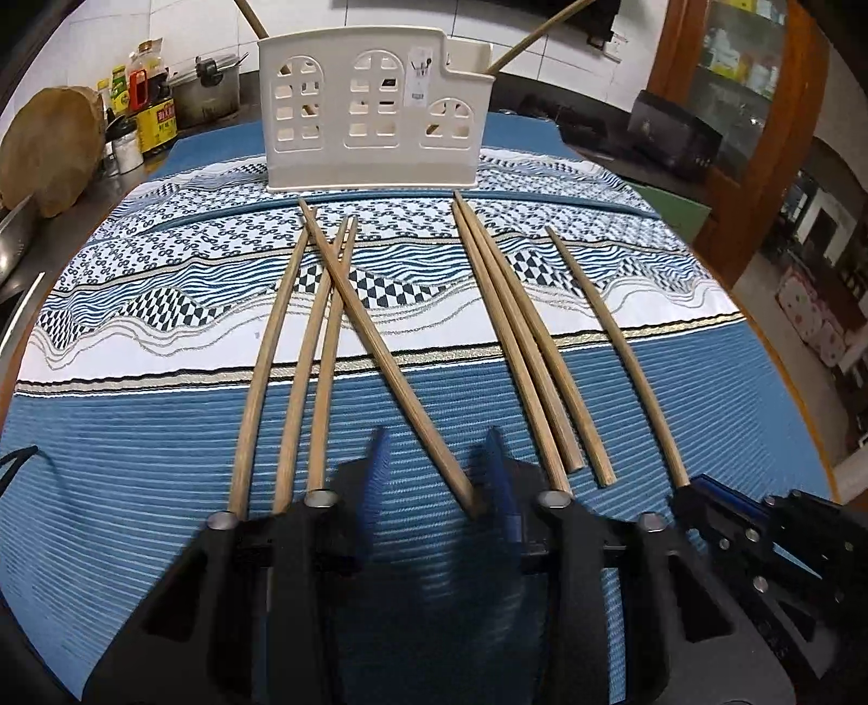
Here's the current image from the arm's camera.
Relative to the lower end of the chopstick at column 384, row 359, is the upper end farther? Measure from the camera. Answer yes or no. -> Yes.
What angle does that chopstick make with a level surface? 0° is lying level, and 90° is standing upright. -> 0 deg.
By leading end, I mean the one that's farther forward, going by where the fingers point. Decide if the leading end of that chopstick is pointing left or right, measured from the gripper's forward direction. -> Left.
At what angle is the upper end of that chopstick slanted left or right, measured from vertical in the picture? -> Left by 30 deg.
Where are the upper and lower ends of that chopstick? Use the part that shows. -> column 299, row 198 and column 478, row 514
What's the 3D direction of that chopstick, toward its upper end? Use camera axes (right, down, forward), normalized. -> (-0.50, -0.73, 0.48)
